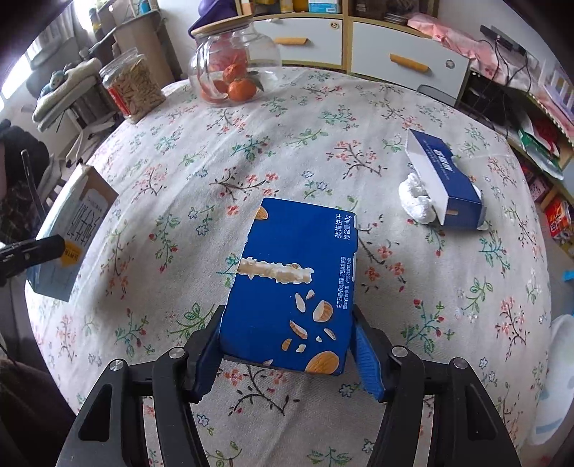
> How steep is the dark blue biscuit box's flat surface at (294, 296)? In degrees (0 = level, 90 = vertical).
7°
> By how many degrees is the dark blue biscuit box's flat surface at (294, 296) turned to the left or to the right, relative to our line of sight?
4° right
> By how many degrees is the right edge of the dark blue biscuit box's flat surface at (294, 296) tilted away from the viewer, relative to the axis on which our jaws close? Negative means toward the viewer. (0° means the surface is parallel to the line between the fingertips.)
2
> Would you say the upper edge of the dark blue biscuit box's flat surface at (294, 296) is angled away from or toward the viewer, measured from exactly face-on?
Away
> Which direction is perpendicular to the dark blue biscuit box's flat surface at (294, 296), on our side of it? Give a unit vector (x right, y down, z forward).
[0.03, -0.51, -0.86]
